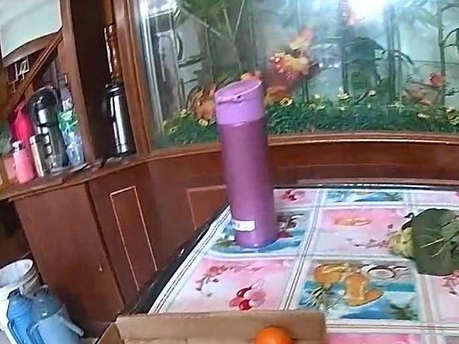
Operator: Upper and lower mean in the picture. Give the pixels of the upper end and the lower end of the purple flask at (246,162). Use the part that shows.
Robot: (239,78) and (255,248)
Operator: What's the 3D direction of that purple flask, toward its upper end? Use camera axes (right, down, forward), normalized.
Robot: x=-0.12, y=-0.96, z=-0.24
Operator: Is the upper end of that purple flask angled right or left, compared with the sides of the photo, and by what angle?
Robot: left by 6 degrees
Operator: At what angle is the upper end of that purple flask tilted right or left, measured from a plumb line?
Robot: right by 1 degree
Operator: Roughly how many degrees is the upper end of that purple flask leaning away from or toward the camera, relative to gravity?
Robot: 0 degrees
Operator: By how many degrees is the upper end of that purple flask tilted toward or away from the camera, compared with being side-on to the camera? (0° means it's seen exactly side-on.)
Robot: toward by 14 degrees
